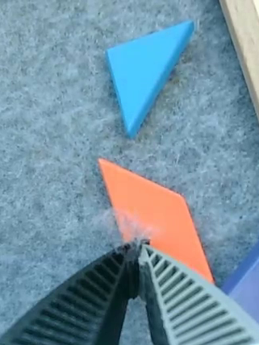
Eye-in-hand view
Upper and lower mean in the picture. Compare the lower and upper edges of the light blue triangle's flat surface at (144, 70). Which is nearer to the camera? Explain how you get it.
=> Normal (right, down, forward): [-0.21, -0.13, -0.97]
Result: Lower.
